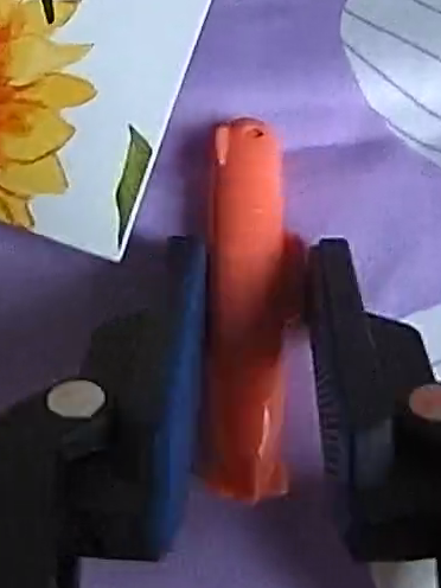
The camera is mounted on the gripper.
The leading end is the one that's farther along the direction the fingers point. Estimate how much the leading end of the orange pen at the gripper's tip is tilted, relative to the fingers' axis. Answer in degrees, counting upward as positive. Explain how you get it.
Ends: upper 251,119; lower 245,503
Axis, lower to upper (right, down, forward): x=0.03, y=-0.99, z=0.14
Fingers: x=0.05, y=-0.53, z=0.84
Result: 50
